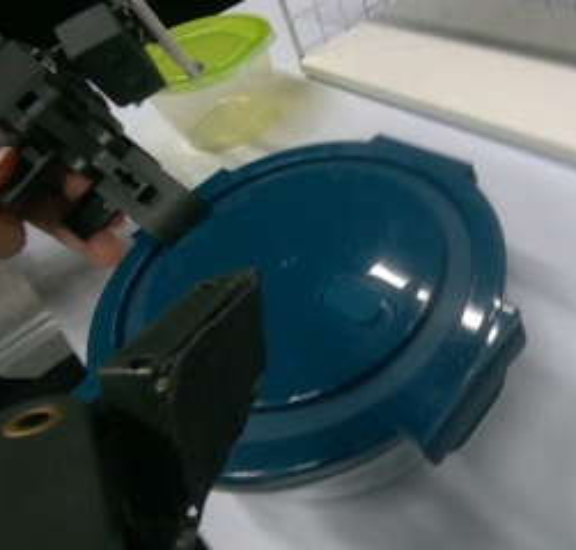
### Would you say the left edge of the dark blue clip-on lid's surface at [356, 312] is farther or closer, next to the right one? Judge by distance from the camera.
Farther.

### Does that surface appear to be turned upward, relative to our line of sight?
Yes.

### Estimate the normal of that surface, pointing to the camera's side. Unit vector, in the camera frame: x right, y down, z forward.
x=-0.35, y=-0.65, z=-0.68

